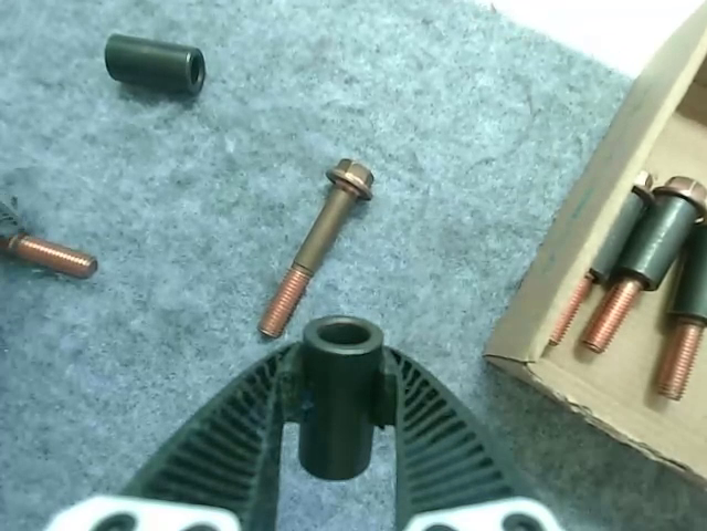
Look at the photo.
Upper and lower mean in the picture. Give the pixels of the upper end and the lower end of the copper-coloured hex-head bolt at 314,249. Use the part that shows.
361,164 and 266,335
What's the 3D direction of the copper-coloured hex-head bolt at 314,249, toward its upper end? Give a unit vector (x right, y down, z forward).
(0.48, -0.87, 0.06)
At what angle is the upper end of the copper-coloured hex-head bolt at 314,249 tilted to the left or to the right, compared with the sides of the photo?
To the right by 29 degrees.
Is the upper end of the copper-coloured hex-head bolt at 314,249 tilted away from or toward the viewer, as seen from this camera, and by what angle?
Away from the viewer by 3 degrees.
